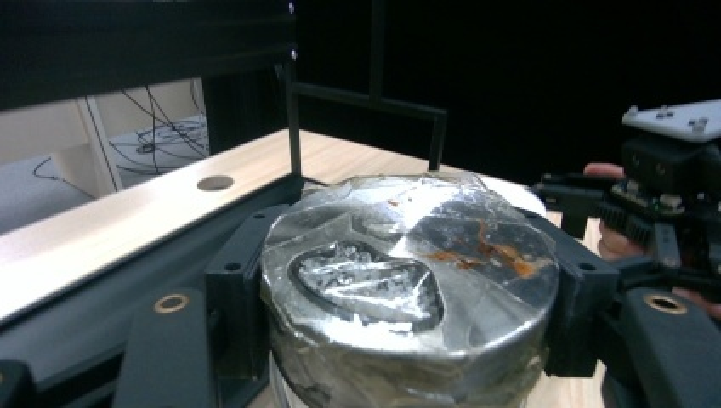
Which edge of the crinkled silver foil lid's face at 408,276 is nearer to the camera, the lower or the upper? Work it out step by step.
Normal (right, down, forward): [0.00, -0.83, -0.56]
Result: lower
